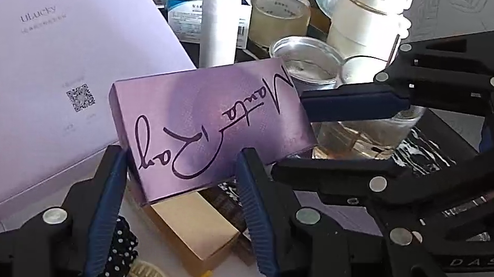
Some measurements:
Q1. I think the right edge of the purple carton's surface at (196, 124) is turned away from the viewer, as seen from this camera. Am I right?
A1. yes

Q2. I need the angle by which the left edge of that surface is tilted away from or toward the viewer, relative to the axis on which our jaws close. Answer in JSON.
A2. {"direction": "toward", "degrees": 13}

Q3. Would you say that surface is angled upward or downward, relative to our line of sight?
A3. up

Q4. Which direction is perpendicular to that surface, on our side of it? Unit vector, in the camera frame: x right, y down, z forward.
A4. (0.42, -0.33, -0.84)

